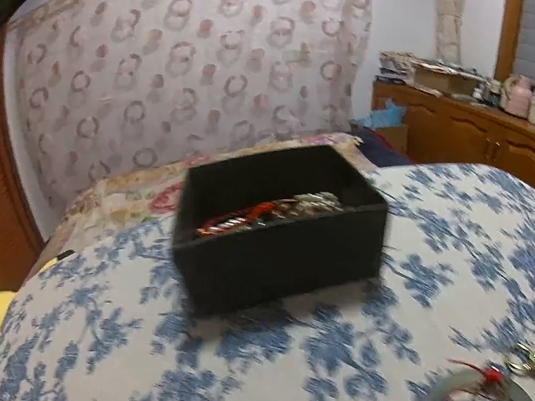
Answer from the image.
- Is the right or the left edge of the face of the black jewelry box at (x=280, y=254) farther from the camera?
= right
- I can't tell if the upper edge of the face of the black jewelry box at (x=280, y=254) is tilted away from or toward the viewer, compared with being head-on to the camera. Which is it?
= toward
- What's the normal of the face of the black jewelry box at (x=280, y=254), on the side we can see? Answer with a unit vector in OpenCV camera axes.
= (0.15, 0.45, -0.88)
